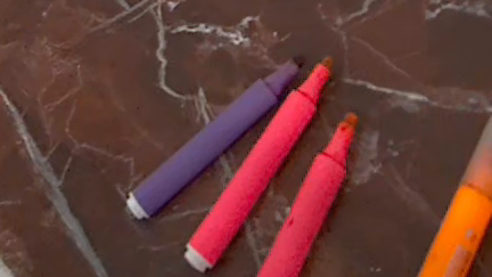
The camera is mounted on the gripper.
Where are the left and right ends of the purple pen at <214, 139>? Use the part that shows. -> <130, 213> and <297, 65>
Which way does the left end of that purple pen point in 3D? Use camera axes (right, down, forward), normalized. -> (-0.77, 0.64, 0.01)
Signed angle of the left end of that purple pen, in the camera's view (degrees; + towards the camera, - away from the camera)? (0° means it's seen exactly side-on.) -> -2
